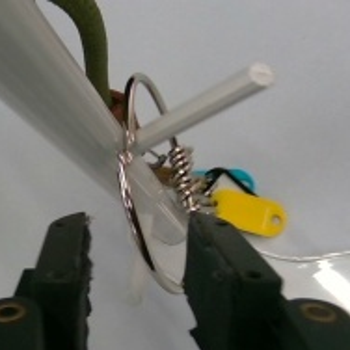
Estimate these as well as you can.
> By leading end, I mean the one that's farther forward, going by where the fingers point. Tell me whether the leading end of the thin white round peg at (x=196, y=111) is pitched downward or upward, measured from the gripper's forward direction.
Downward.
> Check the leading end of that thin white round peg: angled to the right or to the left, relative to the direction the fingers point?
To the left.
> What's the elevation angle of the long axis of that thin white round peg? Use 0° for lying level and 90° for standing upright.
34 degrees.
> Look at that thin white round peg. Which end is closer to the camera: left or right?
The right end.
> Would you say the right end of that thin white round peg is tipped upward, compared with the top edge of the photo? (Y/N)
Y
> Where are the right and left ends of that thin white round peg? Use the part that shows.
(x=271, y=69) and (x=129, y=147)
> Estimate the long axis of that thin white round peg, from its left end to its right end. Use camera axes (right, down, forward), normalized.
(0.70, -0.28, -0.66)
